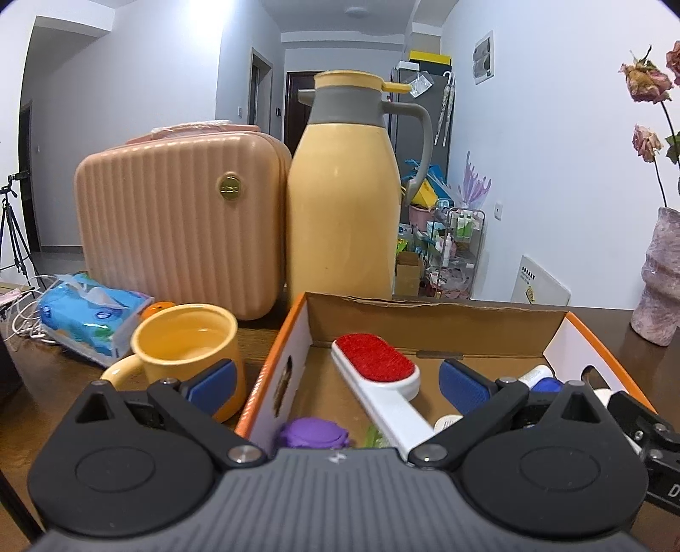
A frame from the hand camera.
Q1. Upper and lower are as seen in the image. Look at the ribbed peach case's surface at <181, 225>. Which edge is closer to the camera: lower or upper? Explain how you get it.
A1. Normal (right, down, forward): (-0.01, 0.38, -0.92)
Result: upper

